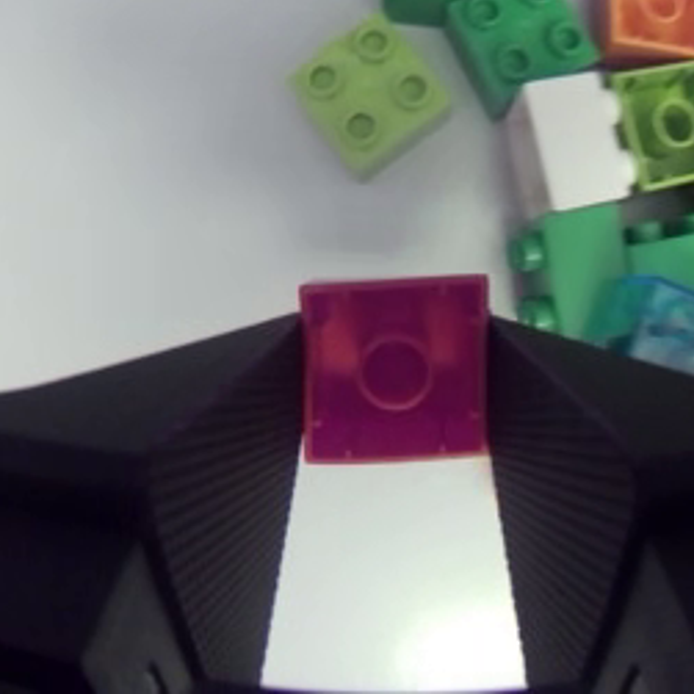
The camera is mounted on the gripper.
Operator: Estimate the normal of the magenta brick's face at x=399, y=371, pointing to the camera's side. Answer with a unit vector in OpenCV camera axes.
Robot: [-0.11, 0.25, -0.96]
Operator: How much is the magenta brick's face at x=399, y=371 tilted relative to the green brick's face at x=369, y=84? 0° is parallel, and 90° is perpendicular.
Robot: 12 deg
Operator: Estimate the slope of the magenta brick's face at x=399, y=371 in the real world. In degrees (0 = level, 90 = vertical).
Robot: 10 deg
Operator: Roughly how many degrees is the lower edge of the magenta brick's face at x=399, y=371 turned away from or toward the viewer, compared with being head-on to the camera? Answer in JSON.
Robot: {"direction": "away", "degrees": 17}
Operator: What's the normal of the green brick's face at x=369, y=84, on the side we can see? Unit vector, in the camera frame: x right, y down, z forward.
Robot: [-0.10, 0.05, -0.99]
